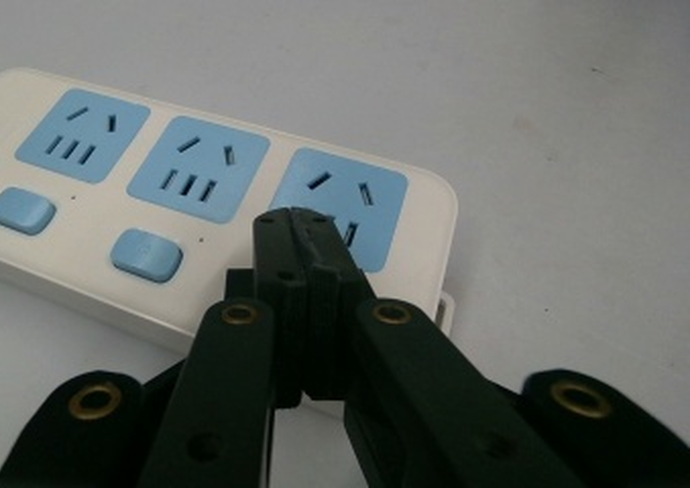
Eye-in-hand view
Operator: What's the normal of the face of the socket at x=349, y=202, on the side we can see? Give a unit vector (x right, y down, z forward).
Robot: (0.09, -0.48, -0.87)
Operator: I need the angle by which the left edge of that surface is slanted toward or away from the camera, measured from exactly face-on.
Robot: 6° toward the camera
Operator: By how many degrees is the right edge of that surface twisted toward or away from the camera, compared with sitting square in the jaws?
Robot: 5° toward the camera
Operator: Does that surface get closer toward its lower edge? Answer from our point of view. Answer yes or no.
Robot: yes
